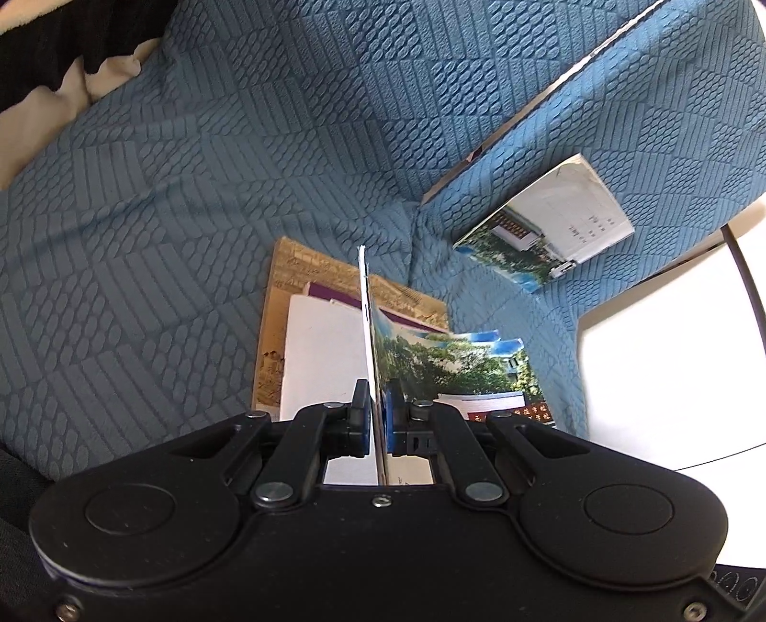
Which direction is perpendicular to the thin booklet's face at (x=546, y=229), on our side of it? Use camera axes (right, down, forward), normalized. [0.00, 0.85, -0.52]
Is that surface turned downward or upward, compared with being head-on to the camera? down
